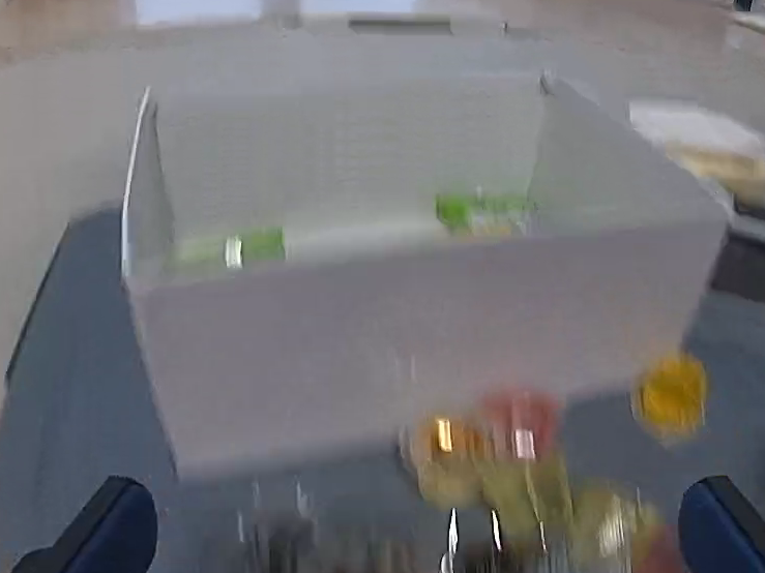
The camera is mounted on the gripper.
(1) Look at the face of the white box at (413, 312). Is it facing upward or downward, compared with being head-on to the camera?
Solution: Down
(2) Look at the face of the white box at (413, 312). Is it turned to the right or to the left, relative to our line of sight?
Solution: Right
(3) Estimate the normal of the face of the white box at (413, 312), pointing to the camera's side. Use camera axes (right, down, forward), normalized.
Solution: (0.27, 0.60, -0.75)
